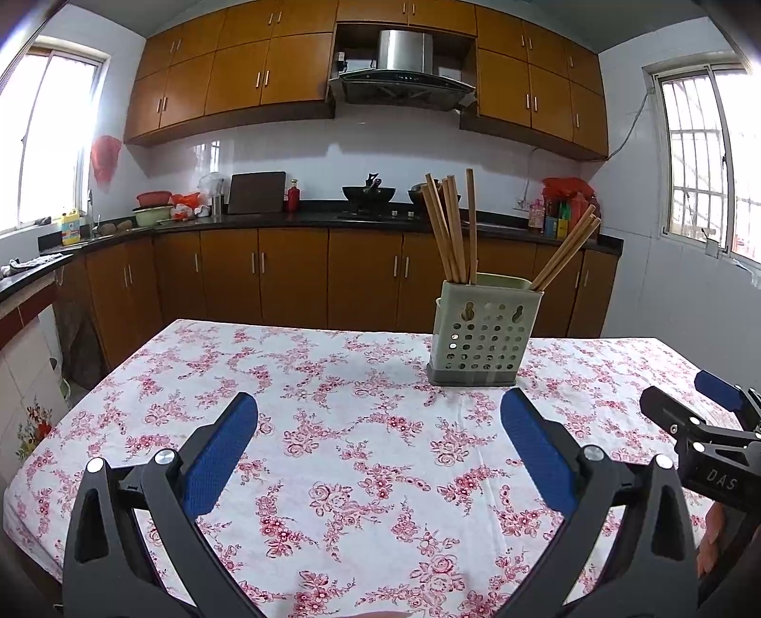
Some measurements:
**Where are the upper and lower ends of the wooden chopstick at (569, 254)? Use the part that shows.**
(597, 216) and (538, 292)

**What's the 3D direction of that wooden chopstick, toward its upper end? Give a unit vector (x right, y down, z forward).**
[0.42, -0.69, -0.59]

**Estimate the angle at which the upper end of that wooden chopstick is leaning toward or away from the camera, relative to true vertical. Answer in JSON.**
{"direction": "toward", "degrees": 2}

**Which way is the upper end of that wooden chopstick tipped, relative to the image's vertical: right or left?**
Right

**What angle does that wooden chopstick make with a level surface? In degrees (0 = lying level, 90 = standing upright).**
62°

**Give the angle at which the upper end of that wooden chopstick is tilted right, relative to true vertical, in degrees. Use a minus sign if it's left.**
28

